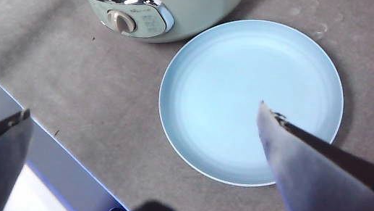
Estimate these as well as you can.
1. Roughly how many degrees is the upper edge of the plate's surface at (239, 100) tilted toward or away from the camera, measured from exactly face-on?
22° away.
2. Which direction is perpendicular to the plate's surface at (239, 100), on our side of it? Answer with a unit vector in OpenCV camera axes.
[-0.24, -0.37, -0.90]
